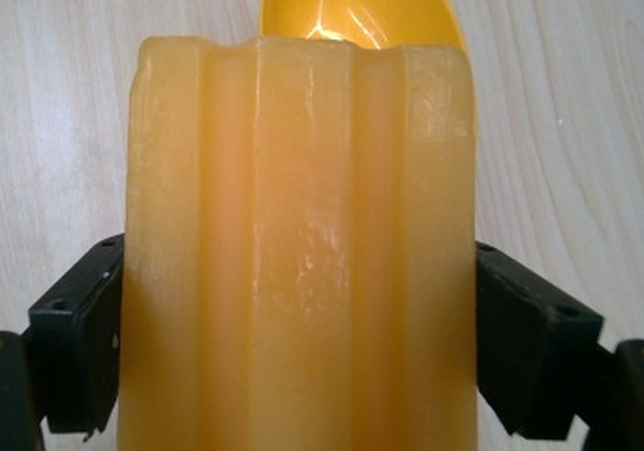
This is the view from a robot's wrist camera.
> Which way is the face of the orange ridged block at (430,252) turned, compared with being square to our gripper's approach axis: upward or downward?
up
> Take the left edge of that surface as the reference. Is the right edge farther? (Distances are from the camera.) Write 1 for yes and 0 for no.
1
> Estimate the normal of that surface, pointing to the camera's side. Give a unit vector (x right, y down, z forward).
[0.17, -0.03, -0.98]
